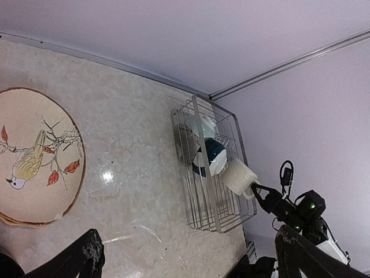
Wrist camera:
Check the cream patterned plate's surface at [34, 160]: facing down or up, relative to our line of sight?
up
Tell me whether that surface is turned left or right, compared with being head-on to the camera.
right
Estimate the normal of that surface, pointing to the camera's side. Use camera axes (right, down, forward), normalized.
(0.86, -0.30, -0.41)
